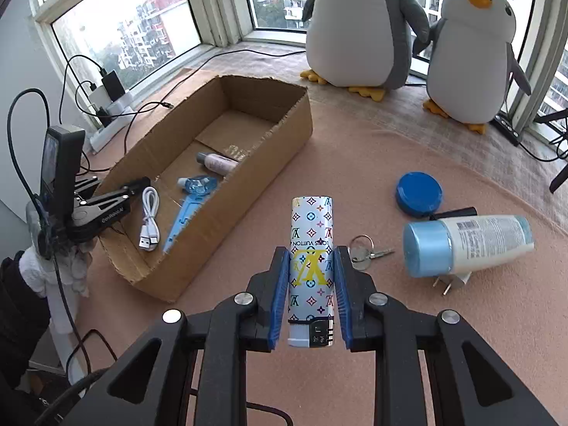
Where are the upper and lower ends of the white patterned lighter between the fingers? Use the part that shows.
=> (309, 196) and (312, 347)
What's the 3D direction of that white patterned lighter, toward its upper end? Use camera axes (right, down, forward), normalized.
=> [0.03, -0.92, 0.40]
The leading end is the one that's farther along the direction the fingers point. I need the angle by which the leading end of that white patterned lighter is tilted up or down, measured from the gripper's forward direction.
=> Up by 47 deg.
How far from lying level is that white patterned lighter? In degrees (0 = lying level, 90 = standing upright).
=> 6 deg.
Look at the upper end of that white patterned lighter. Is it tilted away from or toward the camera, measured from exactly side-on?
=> Away from the camera.
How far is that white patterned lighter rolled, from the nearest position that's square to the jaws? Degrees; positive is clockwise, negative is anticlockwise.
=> -2
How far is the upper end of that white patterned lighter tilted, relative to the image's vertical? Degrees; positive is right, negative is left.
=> -1
